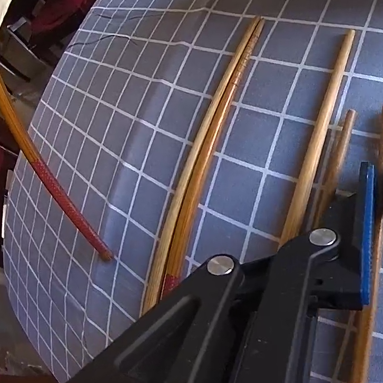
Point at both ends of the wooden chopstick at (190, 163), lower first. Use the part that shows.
(147, 315) and (259, 17)

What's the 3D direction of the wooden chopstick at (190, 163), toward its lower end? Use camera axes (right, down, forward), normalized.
x=-0.37, y=0.93, z=0.06

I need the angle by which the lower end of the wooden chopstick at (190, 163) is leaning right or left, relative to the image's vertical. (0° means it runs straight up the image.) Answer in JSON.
{"direction": "left", "degrees": 21}

